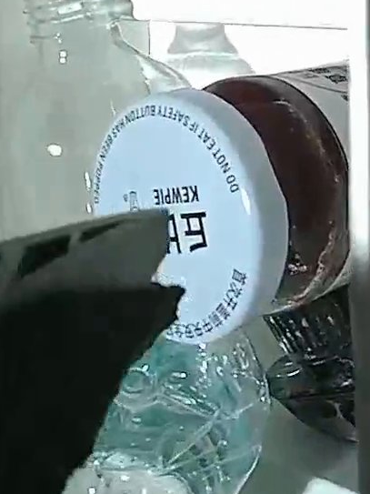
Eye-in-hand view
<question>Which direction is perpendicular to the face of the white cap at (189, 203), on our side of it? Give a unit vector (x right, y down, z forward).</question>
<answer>[-0.74, 0.24, -0.63]</answer>
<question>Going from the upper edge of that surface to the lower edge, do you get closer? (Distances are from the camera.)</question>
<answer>no</answer>
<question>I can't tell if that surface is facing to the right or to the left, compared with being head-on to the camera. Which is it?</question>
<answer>to the left</answer>
